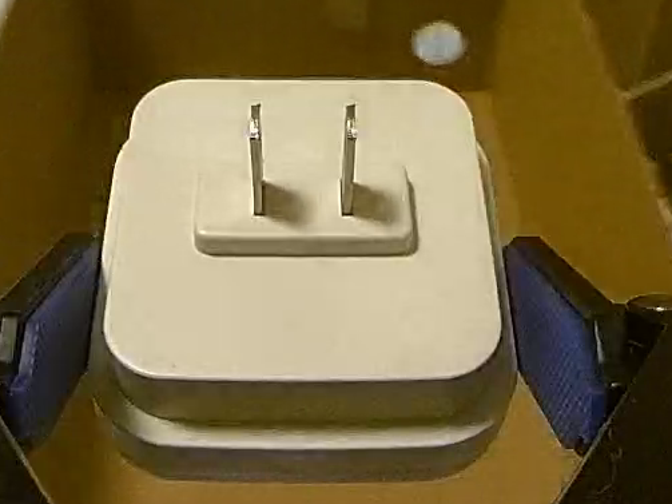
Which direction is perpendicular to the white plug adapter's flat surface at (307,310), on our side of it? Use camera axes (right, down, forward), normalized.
(0.00, -0.59, -0.81)
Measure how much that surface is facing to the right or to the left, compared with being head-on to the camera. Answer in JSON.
{"direction": "left", "degrees": 2}
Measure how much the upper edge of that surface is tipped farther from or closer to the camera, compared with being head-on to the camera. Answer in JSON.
{"direction": "farther", "degrees": 33}
